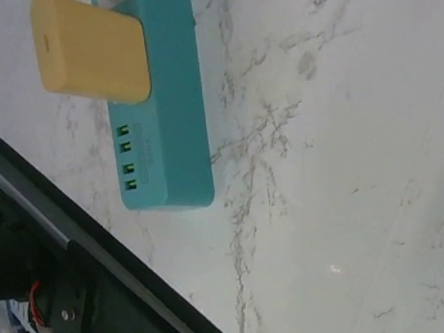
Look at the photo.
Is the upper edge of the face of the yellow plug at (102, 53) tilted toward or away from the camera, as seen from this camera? away
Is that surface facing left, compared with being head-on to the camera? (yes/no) no
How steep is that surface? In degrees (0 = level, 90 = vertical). 88 deg
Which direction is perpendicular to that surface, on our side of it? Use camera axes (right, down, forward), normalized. [0.57, -0.13, -0.81]
